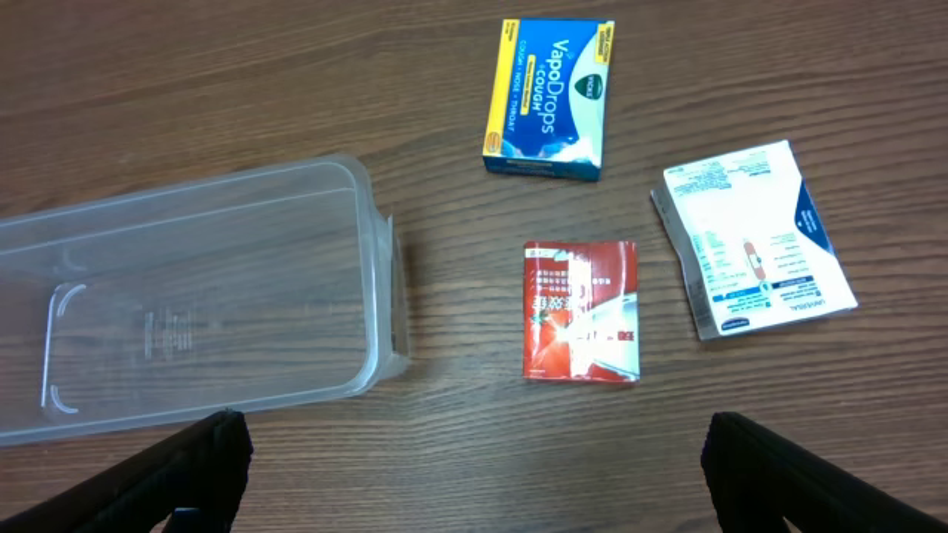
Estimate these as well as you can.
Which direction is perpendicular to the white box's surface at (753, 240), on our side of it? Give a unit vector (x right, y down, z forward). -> x=-0.08, y=-0.26, z=-0.96
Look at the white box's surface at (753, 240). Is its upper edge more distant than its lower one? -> Yes
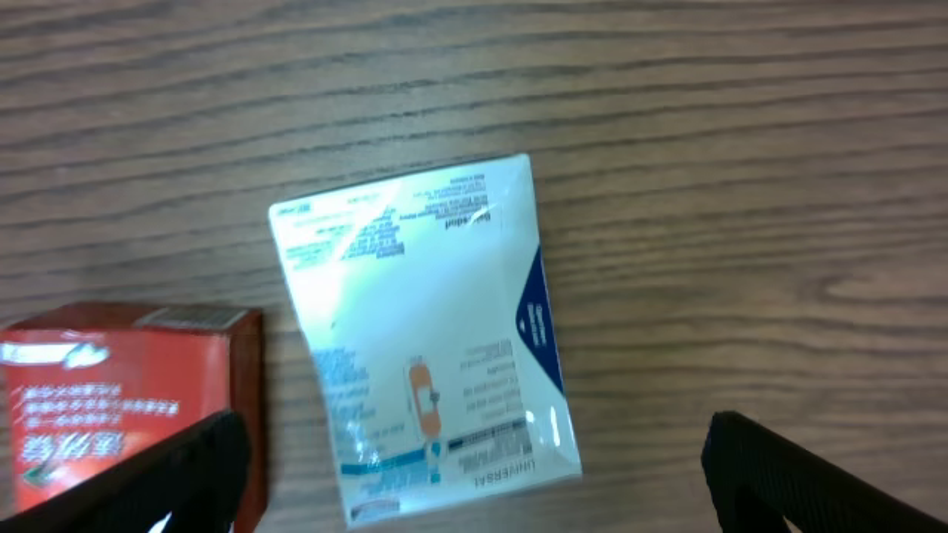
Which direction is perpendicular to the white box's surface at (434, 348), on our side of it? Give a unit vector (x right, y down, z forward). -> x=0.16, y=0.11, z=-0.98
